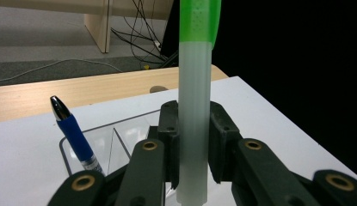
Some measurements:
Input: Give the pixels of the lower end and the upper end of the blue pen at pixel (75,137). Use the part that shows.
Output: (98,177) and (52,96)
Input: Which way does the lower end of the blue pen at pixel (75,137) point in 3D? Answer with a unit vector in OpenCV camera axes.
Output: [0.16, 0.86, 0.49]
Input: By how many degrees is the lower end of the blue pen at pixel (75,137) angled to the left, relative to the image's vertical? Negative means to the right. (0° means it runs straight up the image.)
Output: -29
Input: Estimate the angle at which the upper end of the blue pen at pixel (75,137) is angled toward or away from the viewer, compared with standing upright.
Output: 22° away
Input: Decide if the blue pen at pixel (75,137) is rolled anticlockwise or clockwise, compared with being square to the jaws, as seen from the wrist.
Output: anticlockwise
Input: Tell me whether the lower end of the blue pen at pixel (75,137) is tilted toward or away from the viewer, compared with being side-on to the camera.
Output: away
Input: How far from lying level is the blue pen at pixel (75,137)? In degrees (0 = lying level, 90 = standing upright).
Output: 61°
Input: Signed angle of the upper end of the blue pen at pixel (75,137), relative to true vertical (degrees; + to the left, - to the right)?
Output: 20
